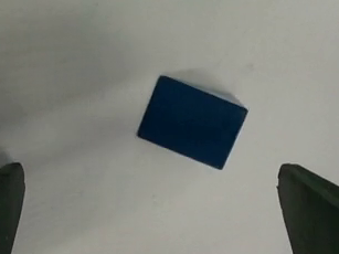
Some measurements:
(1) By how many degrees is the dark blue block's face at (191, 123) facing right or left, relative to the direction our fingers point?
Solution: Right by 3 deg
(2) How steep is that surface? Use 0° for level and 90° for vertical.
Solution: 42 deg
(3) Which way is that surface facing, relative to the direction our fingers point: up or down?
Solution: Up
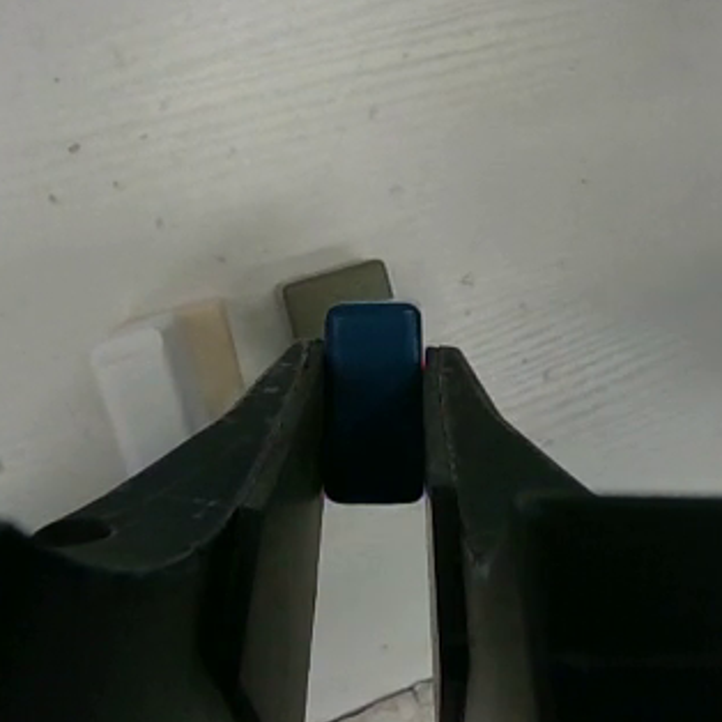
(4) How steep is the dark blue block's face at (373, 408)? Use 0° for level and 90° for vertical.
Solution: 12 deg
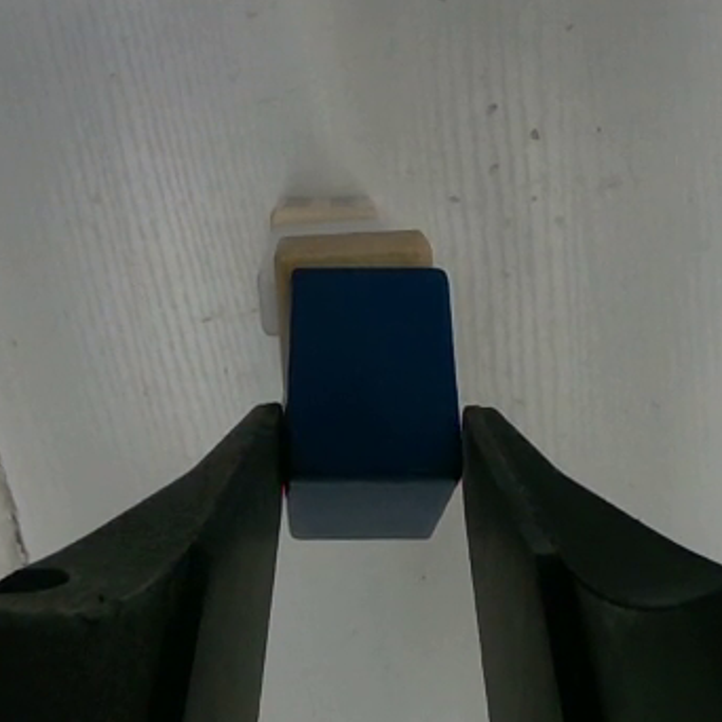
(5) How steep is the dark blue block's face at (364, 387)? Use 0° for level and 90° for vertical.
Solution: 41 deg
